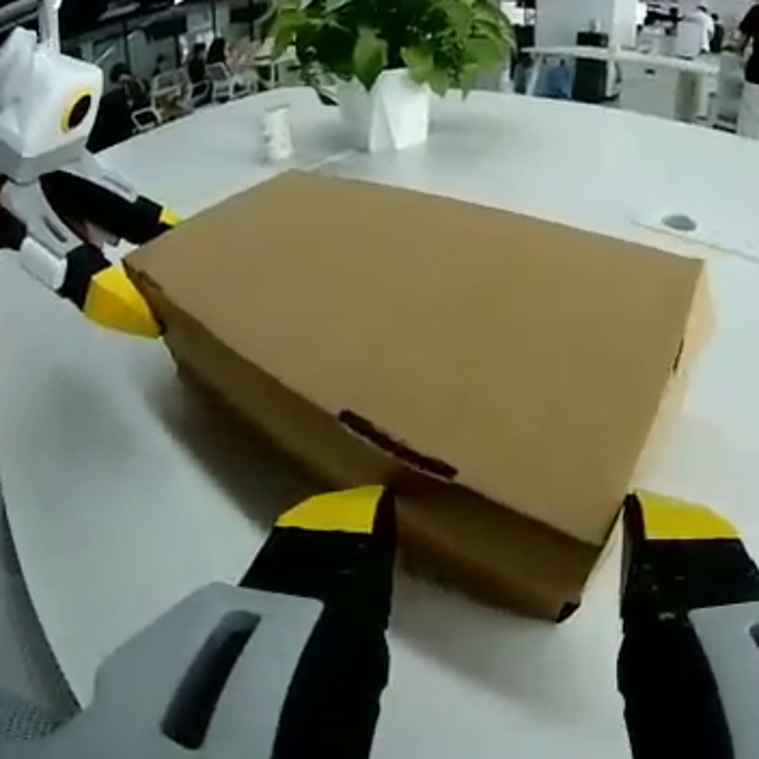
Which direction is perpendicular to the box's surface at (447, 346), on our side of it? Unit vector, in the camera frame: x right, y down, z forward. (-0.16, -0.68, -0.71)
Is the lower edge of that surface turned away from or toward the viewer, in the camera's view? toward
